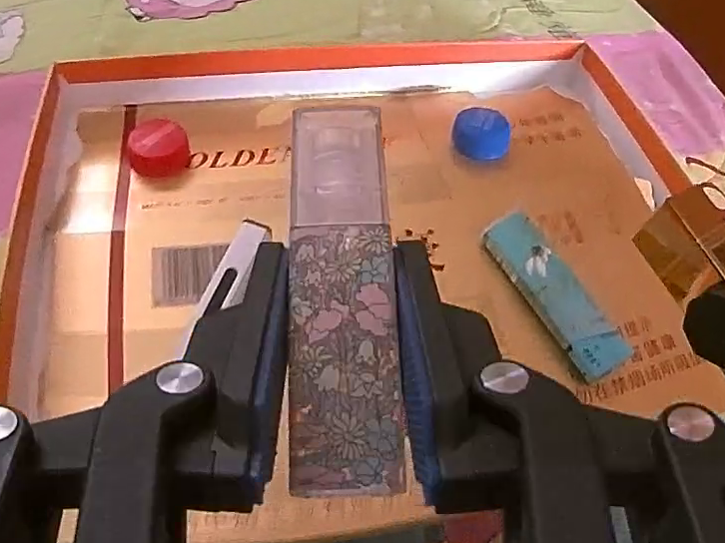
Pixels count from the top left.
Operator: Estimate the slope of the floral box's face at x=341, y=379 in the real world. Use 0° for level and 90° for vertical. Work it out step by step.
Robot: Normal (right, down, forward): [-0.06, -0.23, -0.97]
Up: [0.12, -0.57, -0.81]
Result: 24 degrees
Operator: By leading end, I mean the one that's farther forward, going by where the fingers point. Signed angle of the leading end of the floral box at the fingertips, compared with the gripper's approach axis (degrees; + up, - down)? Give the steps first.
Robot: Ends: upper x=340, y=105; lower x=347, y=497
Axis, lower to upper (right, down, forward): [-0.03, -0.96, 0.30]
Fingers: [-0.04, -0.52, 0.86]
Result: 42
